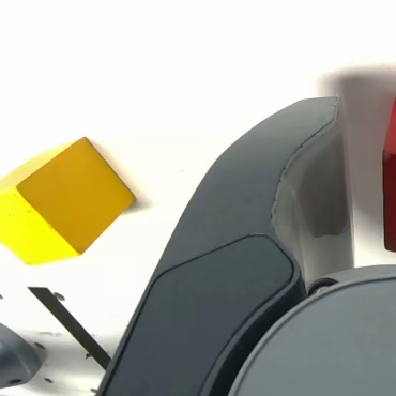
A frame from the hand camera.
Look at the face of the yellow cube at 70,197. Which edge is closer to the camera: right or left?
left
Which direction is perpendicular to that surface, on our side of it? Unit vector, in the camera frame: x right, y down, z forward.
x=0.69, y=-0.19, z=-0.70
